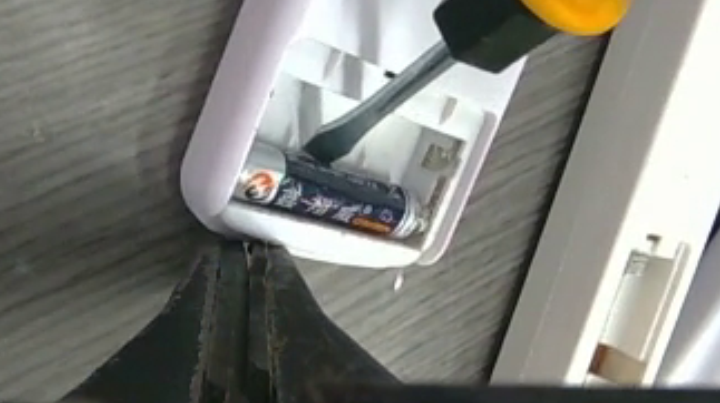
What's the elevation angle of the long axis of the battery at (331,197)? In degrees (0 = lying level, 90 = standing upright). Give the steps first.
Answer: Ends: left (239,173); right (425,222)
Axis, right to left (right, down, forward): [-0.74, -0.20, -0.64]
Up: [0.62, 0.31, -0.72]
Result: 3 degrees
